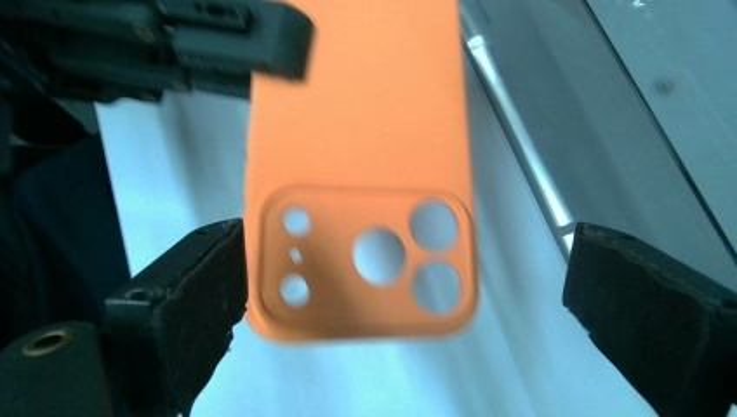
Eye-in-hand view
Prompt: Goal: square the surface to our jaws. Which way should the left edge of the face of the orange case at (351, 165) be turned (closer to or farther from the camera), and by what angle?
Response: Turn it farther from the camera by 5°.

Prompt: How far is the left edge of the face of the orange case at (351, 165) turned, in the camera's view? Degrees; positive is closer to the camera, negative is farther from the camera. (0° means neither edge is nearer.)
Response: 4

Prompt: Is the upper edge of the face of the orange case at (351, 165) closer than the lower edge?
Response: No.

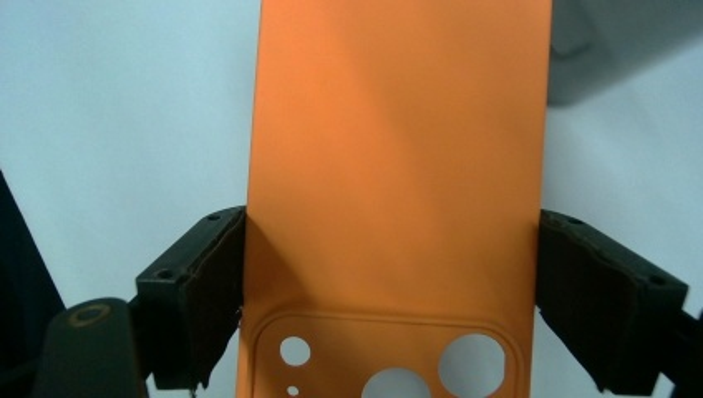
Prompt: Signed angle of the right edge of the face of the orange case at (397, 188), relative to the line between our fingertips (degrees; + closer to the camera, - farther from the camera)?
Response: 1

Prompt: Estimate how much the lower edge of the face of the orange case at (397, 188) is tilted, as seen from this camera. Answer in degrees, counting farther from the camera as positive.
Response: -3

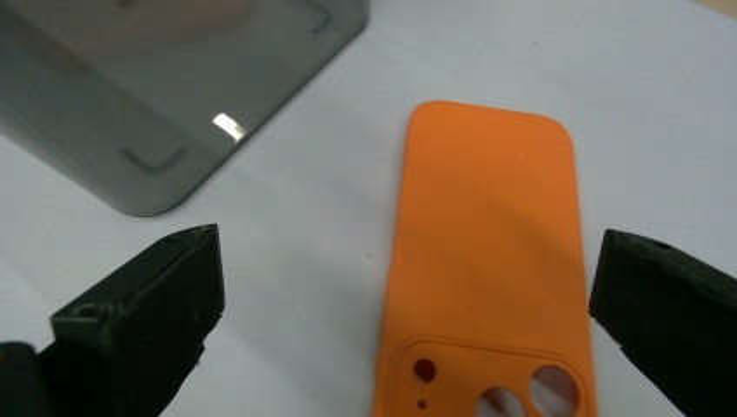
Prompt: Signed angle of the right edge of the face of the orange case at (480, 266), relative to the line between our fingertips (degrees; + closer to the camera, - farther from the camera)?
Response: -3

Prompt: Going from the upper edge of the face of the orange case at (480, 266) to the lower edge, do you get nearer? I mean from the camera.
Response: Yes.

